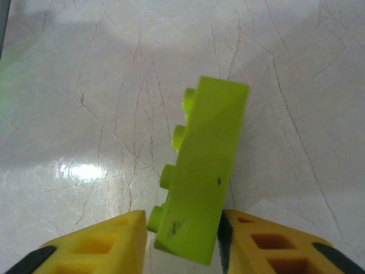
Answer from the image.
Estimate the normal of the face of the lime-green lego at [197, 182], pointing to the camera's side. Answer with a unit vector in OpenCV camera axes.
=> [-0.02, -0.10, -0.99]
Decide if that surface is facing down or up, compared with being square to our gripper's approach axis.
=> up
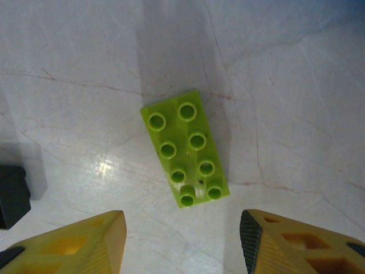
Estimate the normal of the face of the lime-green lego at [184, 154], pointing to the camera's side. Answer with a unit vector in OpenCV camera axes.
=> [0.01, 0.32, -0.95]
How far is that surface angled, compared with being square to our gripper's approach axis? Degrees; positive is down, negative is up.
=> -7
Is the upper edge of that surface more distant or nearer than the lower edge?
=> nearer
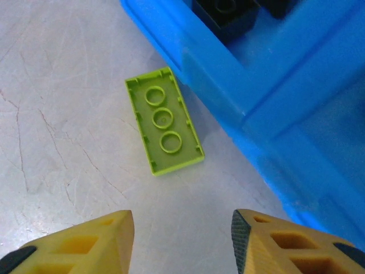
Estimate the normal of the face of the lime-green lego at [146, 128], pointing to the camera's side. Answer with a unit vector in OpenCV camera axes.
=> [-0.03, -0.29, -0.96]
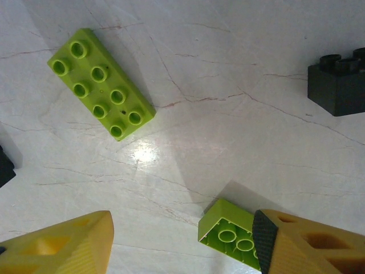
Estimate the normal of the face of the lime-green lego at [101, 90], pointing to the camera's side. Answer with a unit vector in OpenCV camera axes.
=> [-0.04, 0.42, -0.91]
